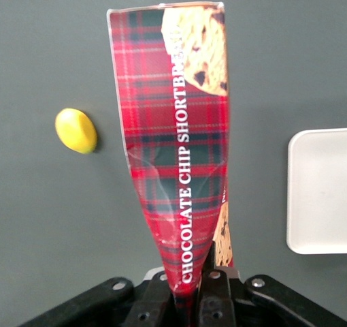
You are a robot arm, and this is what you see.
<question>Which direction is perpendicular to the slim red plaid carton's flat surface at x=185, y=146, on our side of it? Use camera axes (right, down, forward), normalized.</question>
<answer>(-0.07, 0.08, -0.99)</answer>
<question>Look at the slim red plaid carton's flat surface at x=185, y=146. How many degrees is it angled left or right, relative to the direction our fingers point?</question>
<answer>Right by 4 deg.</answer>
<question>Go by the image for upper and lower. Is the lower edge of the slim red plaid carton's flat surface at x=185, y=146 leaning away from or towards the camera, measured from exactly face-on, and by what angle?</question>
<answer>Away by 1 deg.</answer>
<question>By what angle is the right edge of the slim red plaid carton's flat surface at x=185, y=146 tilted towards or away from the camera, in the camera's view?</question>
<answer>Towards by 1 deg.</answer>
